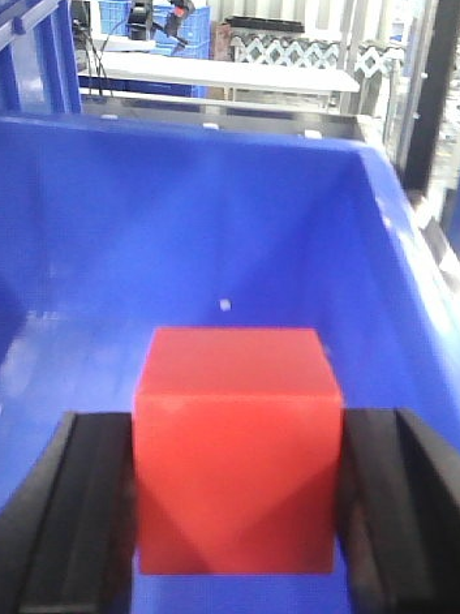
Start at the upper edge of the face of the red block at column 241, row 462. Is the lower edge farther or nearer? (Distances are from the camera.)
farther

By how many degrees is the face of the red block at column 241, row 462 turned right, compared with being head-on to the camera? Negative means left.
2

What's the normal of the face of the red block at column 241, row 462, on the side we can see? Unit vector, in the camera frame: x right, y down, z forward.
(0.01, 0.36, -0.93)

